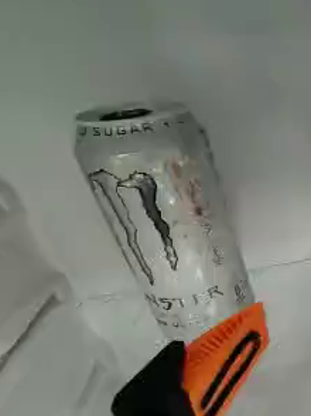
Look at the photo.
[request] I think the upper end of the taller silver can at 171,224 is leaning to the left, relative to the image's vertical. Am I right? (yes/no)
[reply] Yes.
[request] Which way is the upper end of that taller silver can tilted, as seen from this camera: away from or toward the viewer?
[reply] Toward the viewer.
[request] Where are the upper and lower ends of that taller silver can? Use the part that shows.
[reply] 130,103 and 209,332
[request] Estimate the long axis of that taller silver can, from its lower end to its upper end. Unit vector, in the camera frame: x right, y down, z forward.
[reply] (-0.25, -0.91, -0.33)
